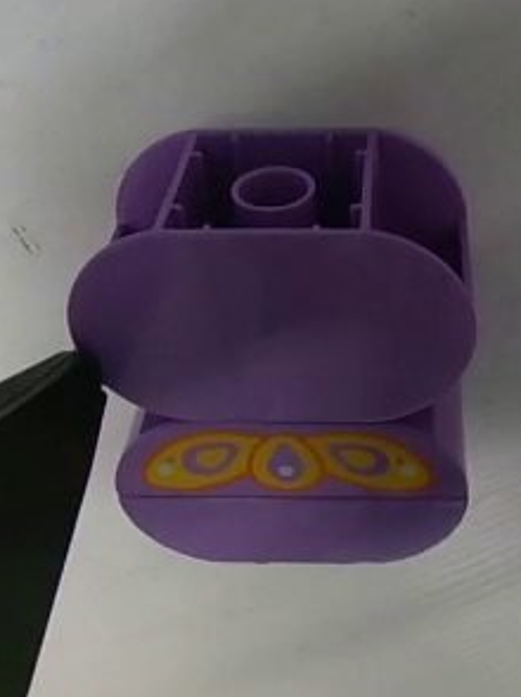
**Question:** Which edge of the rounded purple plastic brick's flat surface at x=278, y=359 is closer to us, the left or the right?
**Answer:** the right edge

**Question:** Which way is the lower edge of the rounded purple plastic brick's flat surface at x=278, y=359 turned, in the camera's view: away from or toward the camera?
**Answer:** away

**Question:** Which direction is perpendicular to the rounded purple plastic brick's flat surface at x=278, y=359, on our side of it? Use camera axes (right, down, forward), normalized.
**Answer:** [-0.18, 0.57, -0.80]

